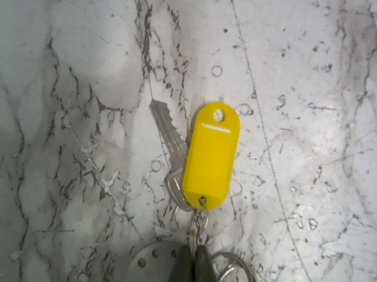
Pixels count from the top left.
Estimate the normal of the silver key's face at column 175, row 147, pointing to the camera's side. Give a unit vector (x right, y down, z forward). (0.02, -0.06, -1.00)
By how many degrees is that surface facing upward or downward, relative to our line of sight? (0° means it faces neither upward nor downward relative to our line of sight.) 2 deg up
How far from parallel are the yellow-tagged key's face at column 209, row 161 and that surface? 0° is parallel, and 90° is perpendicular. 3 deg
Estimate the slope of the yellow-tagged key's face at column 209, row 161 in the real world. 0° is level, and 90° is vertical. 2 deg
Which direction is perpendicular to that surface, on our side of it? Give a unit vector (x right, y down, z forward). (-0.01, -0.01, -1.00)
